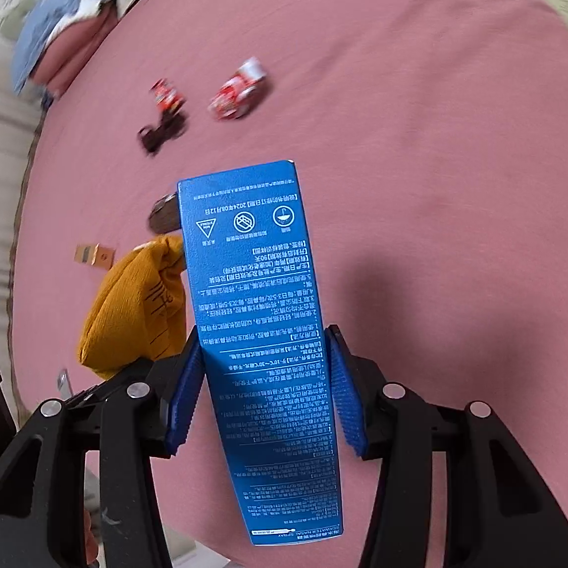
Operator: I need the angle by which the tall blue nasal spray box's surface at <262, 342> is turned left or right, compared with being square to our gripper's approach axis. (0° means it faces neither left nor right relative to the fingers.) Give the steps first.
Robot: Normal (right, down, forward): x=0.04, y=0.03, z=-1.00
Fingers: x=-0.06, y=-0.34, z=0.94
Result: Left by 2 deg.
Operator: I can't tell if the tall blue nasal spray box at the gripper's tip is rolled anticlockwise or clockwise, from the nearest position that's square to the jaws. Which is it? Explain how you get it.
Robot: Ends: upper <241, 165>; lower <294, 544>
Axis, lower to upper (right, down, forward): x=-0.13, y=-0.99, z=-0.03
Fingers: x=-0.06, y=-0.34, z=0.94
Result: Anticlockwise.
